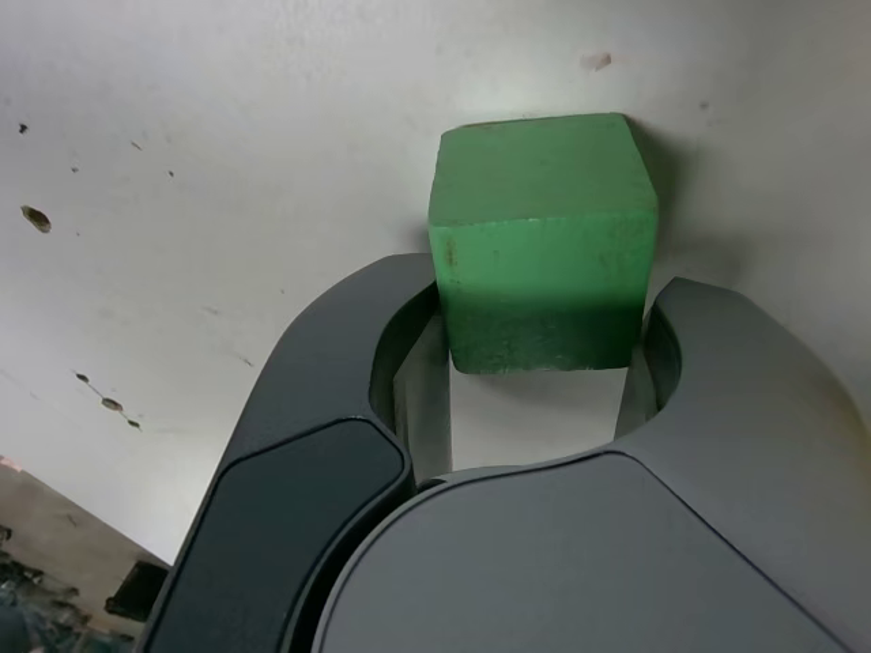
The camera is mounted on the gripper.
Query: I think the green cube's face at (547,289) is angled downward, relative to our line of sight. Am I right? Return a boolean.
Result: True
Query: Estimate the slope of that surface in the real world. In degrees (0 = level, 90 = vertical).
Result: 10°.
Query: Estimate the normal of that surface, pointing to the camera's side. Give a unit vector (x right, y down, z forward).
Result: [-0.10, 0.60, -0.79]
